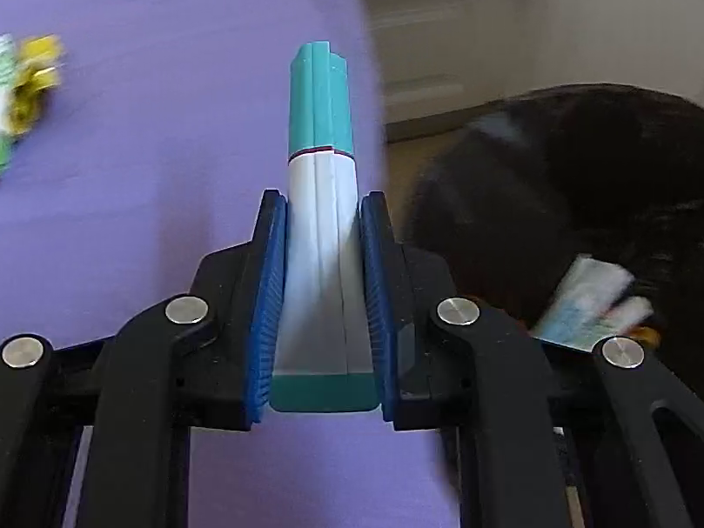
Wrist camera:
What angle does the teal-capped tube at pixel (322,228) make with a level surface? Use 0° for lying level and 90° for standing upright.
15 degrees
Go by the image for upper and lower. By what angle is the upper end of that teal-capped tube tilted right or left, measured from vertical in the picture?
0 degrees
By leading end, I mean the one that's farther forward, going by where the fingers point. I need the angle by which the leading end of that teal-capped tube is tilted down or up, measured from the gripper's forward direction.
40 degrees up
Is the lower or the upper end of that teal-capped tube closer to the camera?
lower
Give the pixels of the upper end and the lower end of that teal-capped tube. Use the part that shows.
(321,41) and (323,413)
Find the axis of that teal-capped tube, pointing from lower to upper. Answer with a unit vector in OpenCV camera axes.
(-0.03, -0.96, 0.26)
